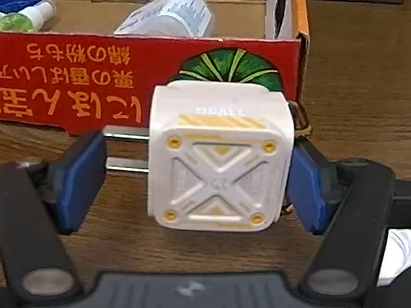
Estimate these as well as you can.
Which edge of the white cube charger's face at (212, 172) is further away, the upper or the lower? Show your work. Normal (right, down, forward): [0.01, 0.51, -0.86]
Result: Lower.
